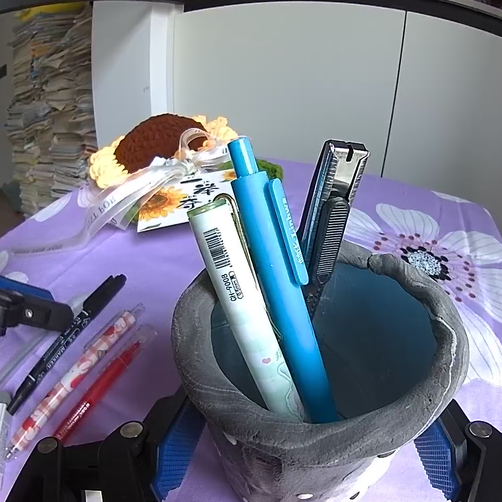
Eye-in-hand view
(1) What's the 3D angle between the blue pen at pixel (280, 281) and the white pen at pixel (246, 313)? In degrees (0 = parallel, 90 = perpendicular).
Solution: 2 degrees
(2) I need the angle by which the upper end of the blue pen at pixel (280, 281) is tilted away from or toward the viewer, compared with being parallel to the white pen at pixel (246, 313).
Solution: 1 degree away from the viewer
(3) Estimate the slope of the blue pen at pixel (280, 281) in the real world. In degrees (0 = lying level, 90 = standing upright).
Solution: 60 degrees
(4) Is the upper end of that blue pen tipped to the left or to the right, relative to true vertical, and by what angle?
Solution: 19 degrees to the left
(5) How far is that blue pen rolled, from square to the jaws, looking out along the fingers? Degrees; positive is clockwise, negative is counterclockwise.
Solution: -14
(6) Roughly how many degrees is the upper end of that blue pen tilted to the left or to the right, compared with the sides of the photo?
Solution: 16 degrees to the left
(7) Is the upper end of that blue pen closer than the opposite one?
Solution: yep
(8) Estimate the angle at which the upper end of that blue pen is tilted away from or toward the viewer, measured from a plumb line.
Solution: 25 degrees away from the viewer
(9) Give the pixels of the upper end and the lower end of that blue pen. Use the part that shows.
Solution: (242, 136) and (322, 424)
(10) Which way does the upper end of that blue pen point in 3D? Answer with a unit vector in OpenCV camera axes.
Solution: (-0.27, -0.96, -0.11)
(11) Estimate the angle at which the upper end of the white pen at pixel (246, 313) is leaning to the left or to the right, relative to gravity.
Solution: 18 degrees to the left
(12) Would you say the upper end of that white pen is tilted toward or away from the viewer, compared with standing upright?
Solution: away from the viewer
